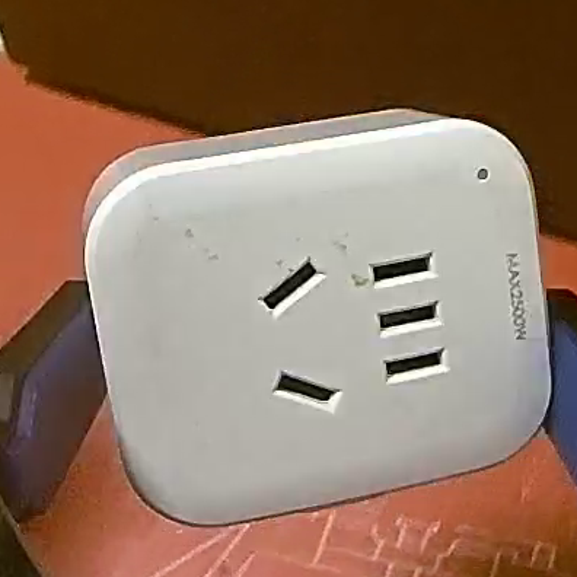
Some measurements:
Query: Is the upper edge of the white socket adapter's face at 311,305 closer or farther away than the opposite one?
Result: Closer.
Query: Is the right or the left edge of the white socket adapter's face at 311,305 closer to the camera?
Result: The left edge.
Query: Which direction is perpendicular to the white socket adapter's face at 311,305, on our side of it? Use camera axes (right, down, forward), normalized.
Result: x=0.16, y=0.21, z=-0.96
